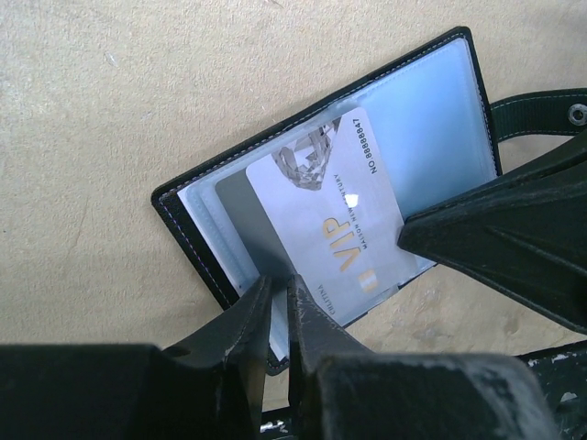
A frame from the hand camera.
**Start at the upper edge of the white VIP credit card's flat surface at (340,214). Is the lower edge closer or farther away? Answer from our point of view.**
farther away

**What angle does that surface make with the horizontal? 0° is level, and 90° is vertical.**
1°

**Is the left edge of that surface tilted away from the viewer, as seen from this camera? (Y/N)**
N

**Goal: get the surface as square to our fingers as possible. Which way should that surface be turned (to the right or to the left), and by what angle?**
turn it to the left by 22°

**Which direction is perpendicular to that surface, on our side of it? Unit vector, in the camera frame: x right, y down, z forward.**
x=0.31, y=0.22, z=-0.92

